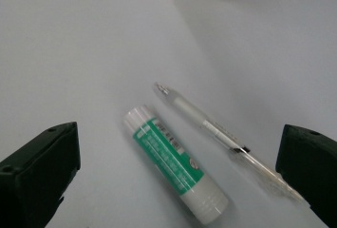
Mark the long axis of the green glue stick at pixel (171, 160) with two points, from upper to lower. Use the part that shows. (131, 110) and (218, 216)
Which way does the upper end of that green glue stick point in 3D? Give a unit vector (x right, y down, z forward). (-0.65, -0.75, 0.16)
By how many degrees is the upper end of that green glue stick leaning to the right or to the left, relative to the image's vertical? 40 deg left.
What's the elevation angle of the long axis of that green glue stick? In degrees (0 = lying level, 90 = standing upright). 0 deg.
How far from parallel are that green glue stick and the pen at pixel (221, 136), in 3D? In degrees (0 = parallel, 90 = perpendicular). 9 deg.
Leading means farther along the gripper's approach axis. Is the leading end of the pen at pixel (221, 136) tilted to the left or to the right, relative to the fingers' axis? Left.
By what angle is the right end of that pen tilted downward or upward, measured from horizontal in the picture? 40 deg down.
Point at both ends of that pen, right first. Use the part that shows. (306, 207) and (156, 82)
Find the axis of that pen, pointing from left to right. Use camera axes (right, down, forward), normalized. (0.75, 0.64, -0.14)
